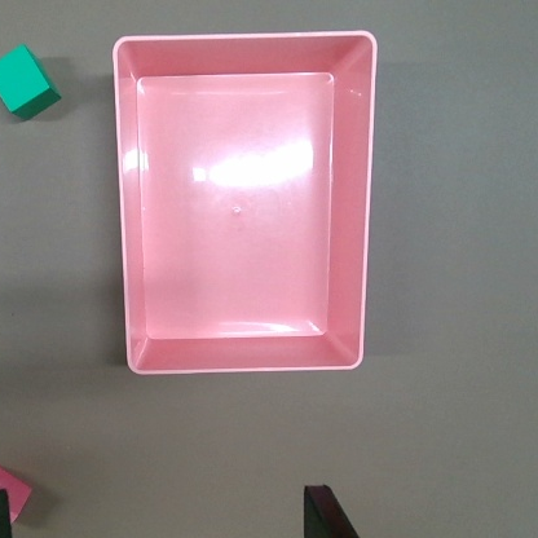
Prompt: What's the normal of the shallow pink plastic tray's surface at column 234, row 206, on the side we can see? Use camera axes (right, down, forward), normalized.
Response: x=0.14, y=0.12, z=-0.98

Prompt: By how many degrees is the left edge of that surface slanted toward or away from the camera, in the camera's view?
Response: 5° toward.

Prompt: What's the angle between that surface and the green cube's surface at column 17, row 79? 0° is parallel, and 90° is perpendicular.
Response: 1°.

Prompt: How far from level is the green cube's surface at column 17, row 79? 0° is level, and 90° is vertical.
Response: 1°.

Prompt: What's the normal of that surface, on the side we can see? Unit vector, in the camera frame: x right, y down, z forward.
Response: x=0.16, y=0.11, z=-0.98

